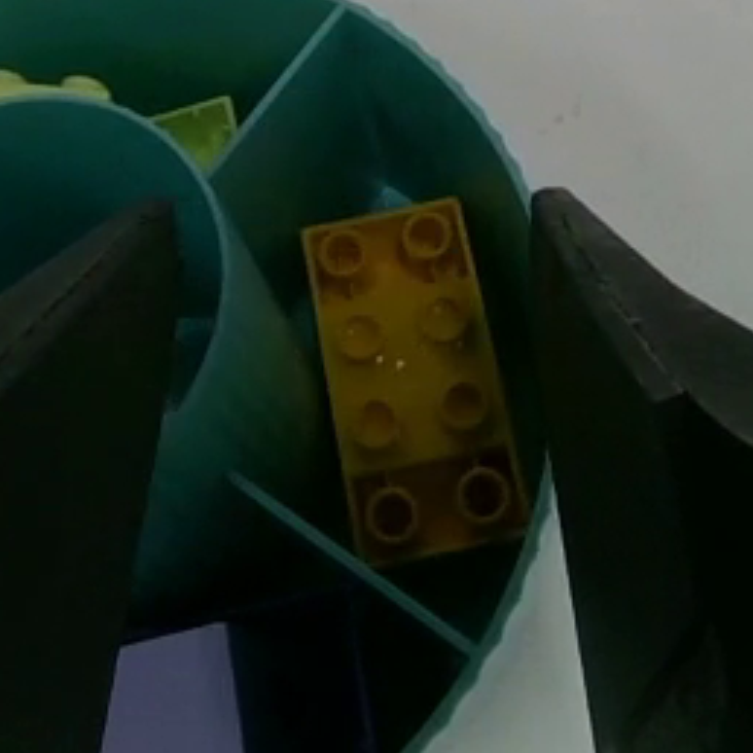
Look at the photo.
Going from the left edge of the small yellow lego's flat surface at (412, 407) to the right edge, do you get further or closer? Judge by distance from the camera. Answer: closer
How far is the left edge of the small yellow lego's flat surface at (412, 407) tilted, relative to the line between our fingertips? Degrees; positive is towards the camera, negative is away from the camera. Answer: -9
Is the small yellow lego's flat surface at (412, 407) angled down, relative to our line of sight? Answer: no
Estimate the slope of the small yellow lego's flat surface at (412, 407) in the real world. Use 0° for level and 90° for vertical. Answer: 6°
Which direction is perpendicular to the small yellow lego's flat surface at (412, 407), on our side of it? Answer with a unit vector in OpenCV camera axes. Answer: [-0.17, -0.21, -0.96]
